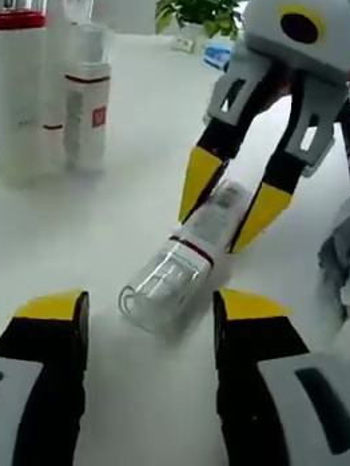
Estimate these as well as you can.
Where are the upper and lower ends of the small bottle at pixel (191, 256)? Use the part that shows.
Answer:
(241, 185) and (136, 324)
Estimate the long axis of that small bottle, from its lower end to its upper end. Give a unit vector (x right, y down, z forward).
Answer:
[0.51, -0.59, 0.62]
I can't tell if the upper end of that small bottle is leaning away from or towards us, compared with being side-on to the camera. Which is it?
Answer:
Away.
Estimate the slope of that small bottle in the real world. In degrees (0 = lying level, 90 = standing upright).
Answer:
5 deg.
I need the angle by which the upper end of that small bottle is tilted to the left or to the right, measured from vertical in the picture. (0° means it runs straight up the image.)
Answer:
Right by 37 deg.
